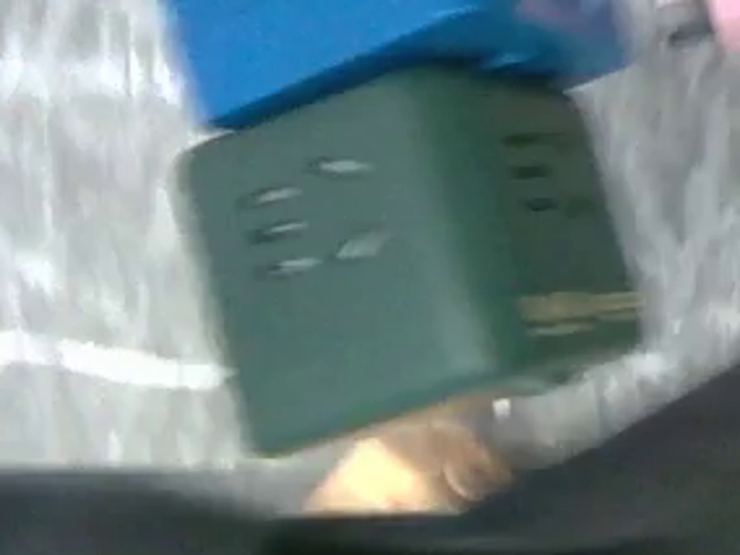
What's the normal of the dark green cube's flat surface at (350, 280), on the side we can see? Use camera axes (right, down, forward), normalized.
[-0.57, 0.00, -0.82]
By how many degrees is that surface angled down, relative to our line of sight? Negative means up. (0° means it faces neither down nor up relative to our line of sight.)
0
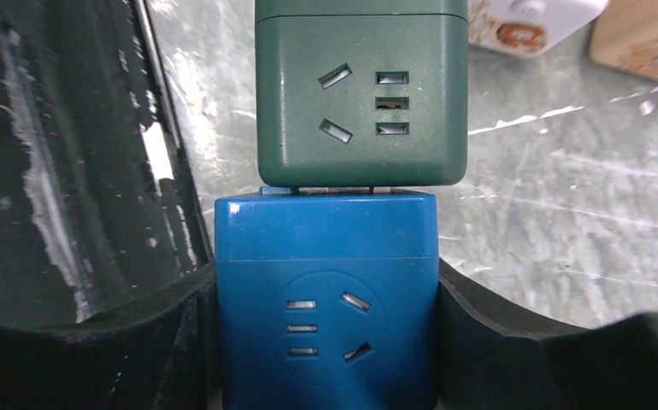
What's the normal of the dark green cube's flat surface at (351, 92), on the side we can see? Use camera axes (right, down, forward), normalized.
[-0.04, 0.04, -1.00]
